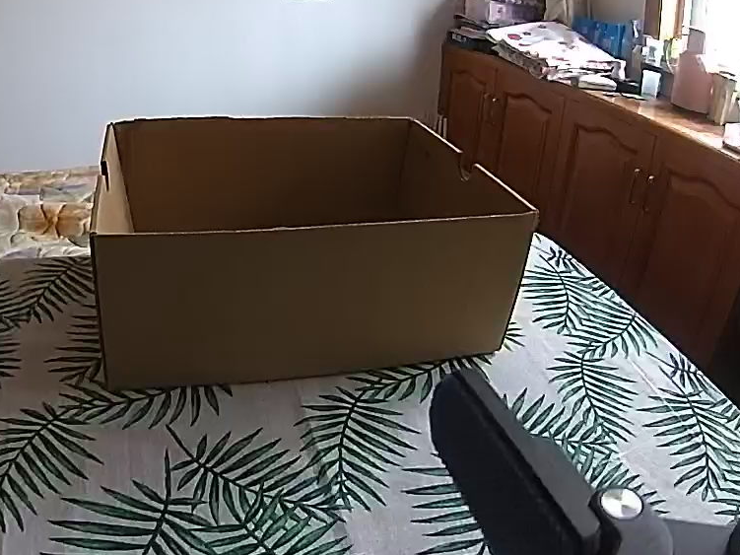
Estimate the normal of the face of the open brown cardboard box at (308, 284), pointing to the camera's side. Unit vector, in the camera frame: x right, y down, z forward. [0.34, 0.54, -0.77]
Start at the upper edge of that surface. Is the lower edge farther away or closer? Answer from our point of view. farther away
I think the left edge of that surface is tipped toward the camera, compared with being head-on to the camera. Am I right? yes
